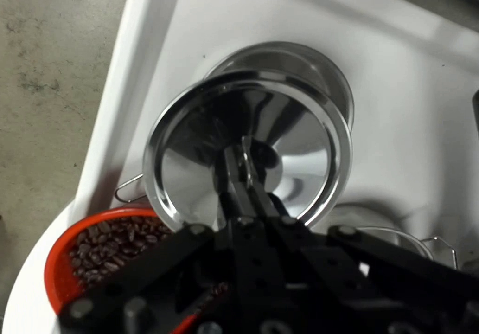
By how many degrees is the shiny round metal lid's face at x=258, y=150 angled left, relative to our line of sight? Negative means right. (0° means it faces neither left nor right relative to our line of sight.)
-5
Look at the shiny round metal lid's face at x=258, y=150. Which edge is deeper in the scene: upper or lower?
Lower.
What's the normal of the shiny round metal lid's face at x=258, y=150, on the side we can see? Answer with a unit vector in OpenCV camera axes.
x=0.03, y=0.36, z=-0.93
